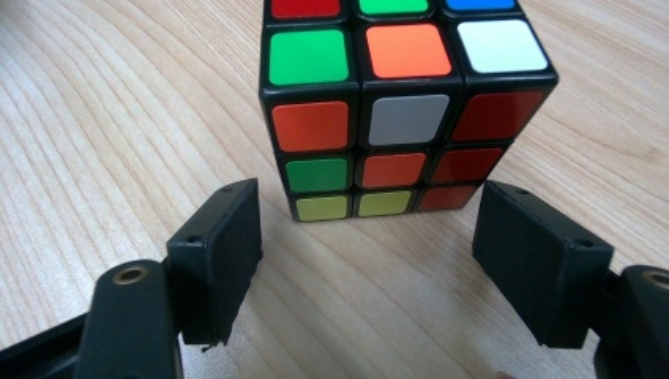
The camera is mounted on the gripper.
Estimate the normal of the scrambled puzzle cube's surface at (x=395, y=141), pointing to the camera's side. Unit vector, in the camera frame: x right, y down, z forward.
(0.07, 0.86, -0.50)
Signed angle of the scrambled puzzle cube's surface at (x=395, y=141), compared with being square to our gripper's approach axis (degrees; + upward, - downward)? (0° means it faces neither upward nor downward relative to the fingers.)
-43
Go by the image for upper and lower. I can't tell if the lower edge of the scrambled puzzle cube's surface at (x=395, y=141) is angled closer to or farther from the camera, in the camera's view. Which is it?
Farther from the camera
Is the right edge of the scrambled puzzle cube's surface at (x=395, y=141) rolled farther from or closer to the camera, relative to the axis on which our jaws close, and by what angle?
4° farther from the camera
